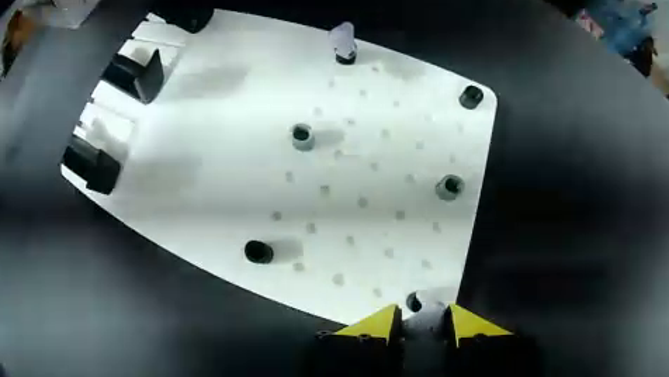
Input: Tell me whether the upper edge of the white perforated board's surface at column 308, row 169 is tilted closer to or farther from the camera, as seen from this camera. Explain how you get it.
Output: Normal (right, down, forward): (-0.02, -0.26, -0.96)
Result: Farther.
